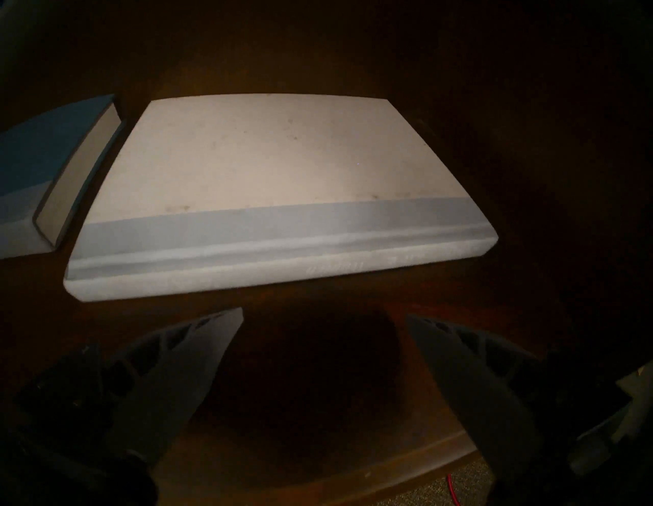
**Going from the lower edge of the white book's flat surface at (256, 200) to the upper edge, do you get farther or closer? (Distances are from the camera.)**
farther

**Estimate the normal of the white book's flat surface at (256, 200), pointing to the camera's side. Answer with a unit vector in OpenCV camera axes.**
[0.13, -0.58, -0.80]

